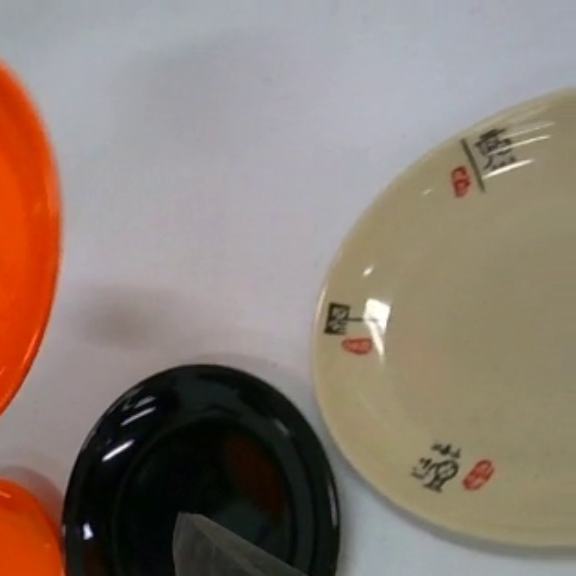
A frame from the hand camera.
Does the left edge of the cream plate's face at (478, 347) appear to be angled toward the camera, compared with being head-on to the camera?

no

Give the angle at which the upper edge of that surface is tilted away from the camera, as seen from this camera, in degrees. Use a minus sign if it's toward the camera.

15

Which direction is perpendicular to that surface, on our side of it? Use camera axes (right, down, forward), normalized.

[-0.48, -0.30, -0.82]

